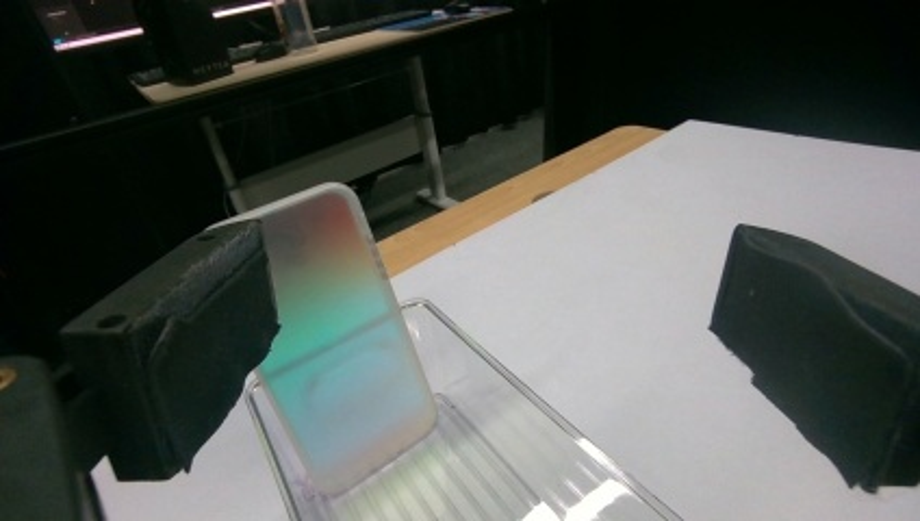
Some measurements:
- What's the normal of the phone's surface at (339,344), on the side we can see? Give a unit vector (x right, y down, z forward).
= (0.48, 0.16, -0.86)
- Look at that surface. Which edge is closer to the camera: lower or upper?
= upper
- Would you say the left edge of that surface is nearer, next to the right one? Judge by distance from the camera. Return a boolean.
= true
